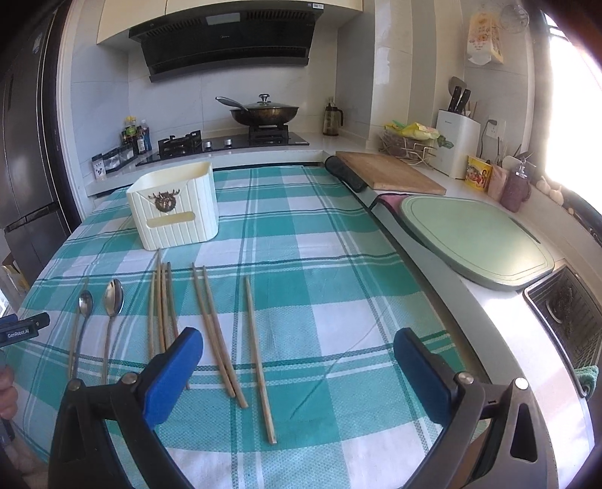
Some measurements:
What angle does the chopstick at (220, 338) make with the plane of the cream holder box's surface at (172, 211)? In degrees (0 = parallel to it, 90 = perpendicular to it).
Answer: 80 deg
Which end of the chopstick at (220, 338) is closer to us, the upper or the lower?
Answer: lower
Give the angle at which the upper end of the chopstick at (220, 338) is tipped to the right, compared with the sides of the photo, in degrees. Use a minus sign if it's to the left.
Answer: -16
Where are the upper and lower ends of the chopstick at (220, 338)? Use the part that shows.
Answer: (203, 266) and (244, 408)
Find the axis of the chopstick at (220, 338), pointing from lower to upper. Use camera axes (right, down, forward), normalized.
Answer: [-0.44, -0.51, 0.74]
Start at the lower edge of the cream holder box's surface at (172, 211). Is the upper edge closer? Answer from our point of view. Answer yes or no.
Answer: yes
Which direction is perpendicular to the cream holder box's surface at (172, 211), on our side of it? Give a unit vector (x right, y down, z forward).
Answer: [0.28, 0.56, -0.78]
